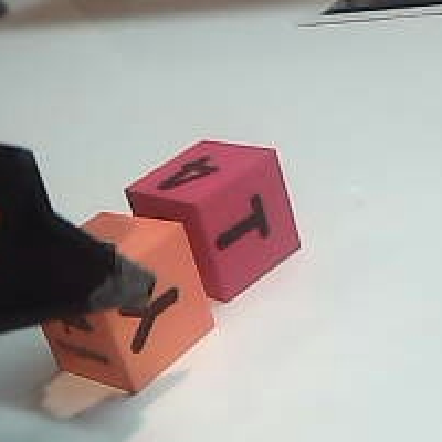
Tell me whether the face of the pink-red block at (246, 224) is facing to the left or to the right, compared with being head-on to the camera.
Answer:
Right.
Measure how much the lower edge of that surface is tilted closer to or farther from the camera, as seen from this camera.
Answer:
Farther by 9°.
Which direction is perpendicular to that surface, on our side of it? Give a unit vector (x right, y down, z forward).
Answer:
(0.67, 0.11, -0.73)
